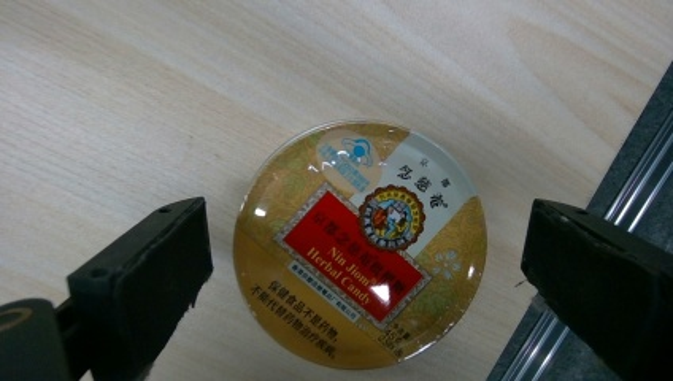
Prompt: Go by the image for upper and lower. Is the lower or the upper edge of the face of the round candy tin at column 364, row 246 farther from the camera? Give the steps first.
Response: Normal (right, down, forward): (0.09, 0.12, -0.99)
Result: lower

